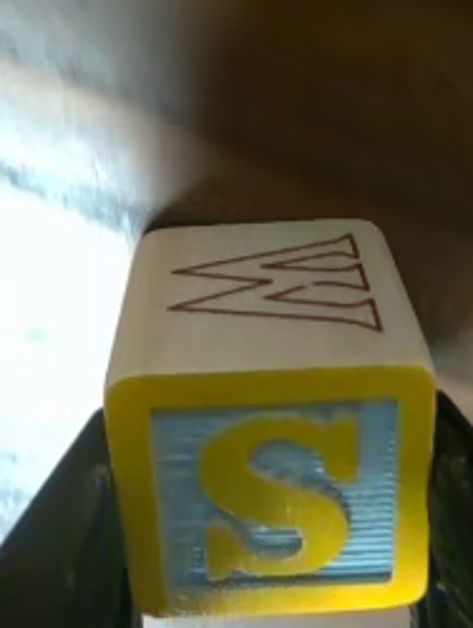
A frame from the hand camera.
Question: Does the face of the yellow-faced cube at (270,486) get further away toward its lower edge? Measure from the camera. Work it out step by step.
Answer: Normal (right, down, forward): x=0.01, y=0.45, z=-0.89
Result: Yes.

